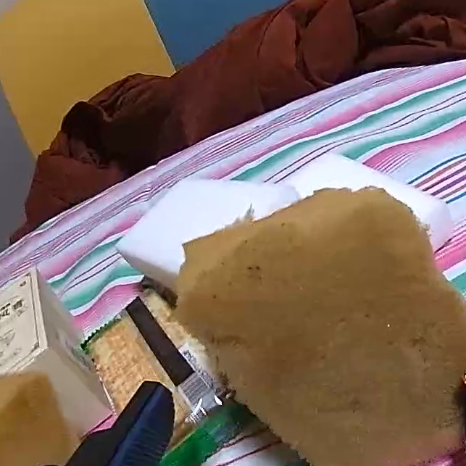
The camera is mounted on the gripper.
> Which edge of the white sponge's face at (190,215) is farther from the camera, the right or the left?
left
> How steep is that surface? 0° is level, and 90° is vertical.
2 degrees
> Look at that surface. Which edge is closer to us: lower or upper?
lower
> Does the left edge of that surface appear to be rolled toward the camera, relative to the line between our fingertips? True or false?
false
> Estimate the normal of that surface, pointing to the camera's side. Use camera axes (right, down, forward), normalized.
x=-0.45, y=-0.73, z=-0.51
